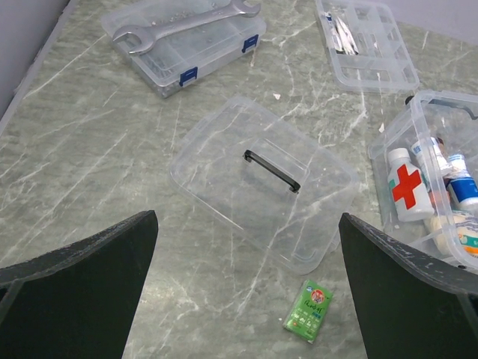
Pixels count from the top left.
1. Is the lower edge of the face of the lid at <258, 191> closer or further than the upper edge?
Closer.
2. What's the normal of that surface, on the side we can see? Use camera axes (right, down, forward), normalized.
x=0.17, y=-0.42, z=-0.89
